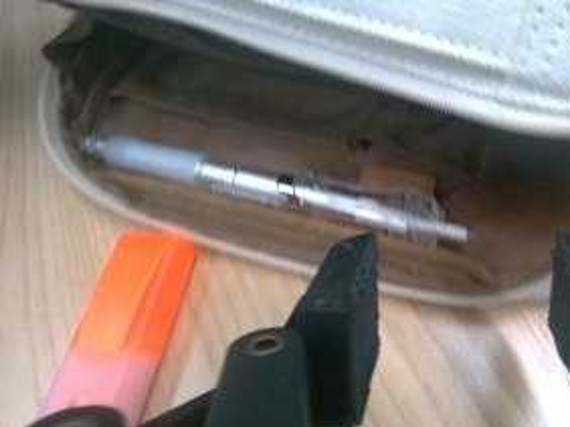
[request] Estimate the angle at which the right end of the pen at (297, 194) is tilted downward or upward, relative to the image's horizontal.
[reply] Downward by 14°
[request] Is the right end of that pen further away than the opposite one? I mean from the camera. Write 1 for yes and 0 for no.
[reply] 0
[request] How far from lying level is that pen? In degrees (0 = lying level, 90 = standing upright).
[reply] 1°
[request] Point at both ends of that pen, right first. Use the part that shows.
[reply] (467, 237) and (80, 140)
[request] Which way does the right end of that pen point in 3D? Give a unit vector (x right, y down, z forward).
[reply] (0.87, 0.23, -0.43)
